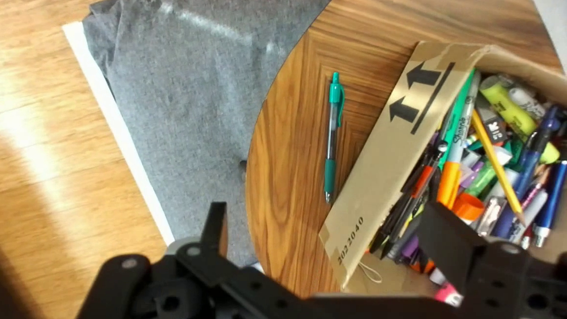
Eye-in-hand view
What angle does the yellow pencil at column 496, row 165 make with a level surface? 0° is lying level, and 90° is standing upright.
26°
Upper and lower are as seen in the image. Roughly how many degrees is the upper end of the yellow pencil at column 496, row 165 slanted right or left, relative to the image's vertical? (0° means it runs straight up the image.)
left by 25°
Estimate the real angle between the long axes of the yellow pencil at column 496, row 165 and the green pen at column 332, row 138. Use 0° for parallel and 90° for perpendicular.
33°
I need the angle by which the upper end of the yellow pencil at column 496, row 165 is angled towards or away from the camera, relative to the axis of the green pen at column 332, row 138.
away by 8°
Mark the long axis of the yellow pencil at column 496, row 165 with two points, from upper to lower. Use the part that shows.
column 471, row 110 and column 523, row 222
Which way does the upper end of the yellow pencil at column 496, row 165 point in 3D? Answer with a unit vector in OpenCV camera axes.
(-0.38, -0.92, 0.10)
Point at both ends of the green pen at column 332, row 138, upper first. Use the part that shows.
column 338, row 72 and column 327, row 202
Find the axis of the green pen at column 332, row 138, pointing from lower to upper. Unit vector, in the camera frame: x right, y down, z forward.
(0.04, -0.95, -0.30)
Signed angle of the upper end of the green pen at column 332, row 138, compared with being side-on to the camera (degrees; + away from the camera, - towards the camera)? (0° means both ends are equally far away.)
-14
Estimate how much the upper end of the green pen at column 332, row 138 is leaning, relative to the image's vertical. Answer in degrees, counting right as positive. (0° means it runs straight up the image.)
5
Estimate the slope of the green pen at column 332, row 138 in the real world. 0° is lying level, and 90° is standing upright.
1°
